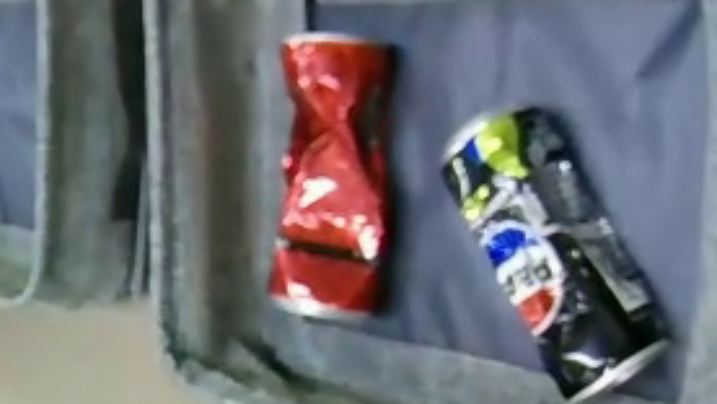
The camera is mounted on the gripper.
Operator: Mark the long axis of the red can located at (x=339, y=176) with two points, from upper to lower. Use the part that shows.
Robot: (x=343, y=35) and (x=329, y=317)
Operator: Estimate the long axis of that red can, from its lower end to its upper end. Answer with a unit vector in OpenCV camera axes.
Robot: [0.08, -0.99, -0.08]
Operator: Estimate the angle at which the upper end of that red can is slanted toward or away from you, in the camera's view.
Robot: Toward me by 3 deg
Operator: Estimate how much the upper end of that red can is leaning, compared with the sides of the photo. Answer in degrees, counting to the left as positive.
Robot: -3
